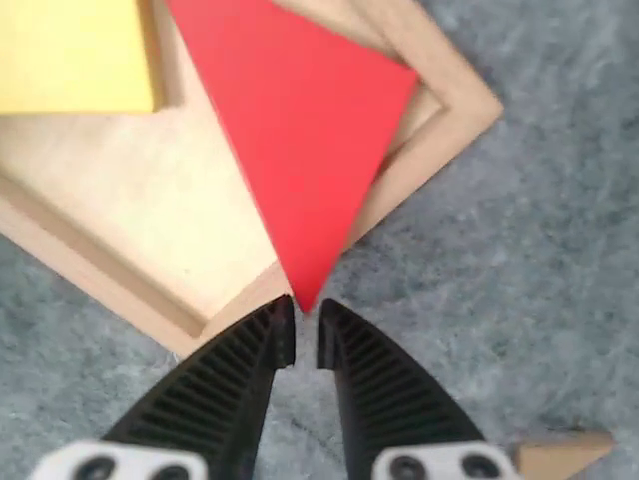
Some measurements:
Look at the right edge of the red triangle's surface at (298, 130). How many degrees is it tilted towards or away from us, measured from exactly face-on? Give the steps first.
Normal (right, down, forward): x=-0.03, y=0.34, z=-0.94
Result: Towards by 4°.
